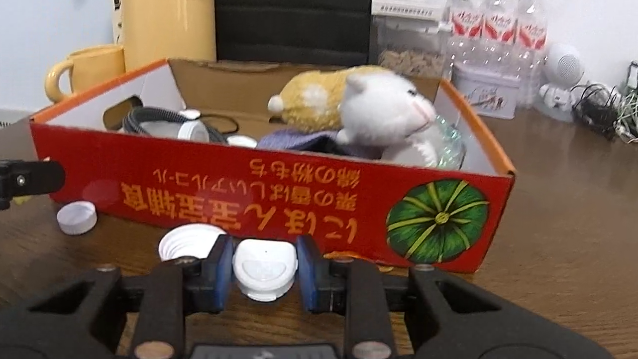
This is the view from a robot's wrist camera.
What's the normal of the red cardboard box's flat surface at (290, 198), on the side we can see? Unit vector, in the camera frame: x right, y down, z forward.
x=-0.13, y=0.51, z=-0.85
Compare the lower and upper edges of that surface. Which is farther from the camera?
lower
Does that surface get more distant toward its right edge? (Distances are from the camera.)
nope
